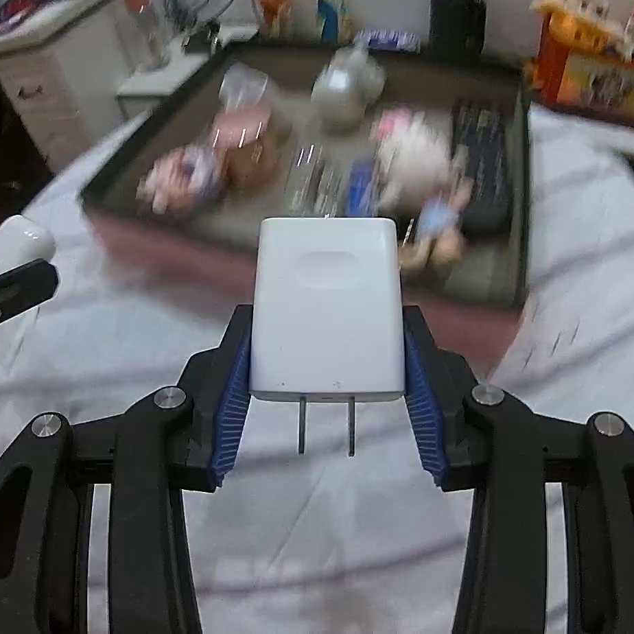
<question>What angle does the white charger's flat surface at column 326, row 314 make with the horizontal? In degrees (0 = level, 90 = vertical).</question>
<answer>12 degrees</answer>
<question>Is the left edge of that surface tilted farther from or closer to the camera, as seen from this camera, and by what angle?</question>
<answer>3 degrees farther from the camera</answer>
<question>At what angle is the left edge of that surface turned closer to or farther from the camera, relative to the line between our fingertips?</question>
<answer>4 degrees farther from the camera</answer>
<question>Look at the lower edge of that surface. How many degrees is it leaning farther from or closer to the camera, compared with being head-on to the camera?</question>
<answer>17 degrees closer to the camera</answer>
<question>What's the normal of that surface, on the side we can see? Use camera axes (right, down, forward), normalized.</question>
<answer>(-0.08, -0.29, -0.95)</answer>
